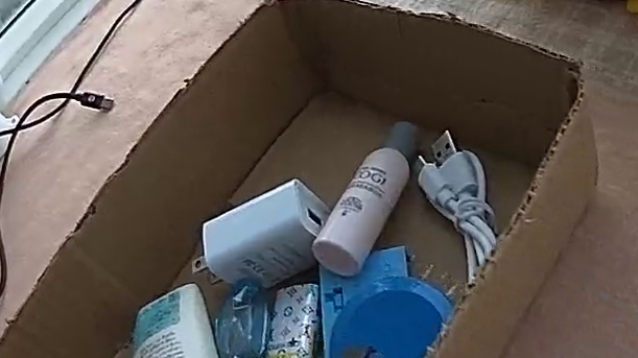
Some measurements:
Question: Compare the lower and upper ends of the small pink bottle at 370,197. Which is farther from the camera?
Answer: the upper end

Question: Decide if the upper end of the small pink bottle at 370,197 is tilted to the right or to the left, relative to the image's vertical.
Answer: to the right

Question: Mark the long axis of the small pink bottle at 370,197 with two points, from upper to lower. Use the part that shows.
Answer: 415,125 and 326,269

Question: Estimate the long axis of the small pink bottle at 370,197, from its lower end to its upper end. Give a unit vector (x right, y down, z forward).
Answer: x=0.48, y=-0.67, z=0.57

